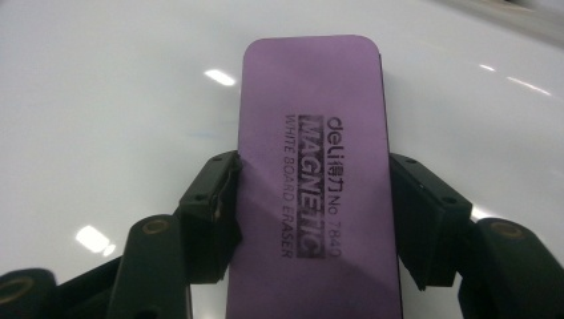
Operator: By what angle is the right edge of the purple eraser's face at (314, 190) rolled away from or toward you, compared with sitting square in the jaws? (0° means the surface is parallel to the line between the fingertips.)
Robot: toward by 6°
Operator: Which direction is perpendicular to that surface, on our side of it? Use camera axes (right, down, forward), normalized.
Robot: (-0.09, -0.21, -0.97)
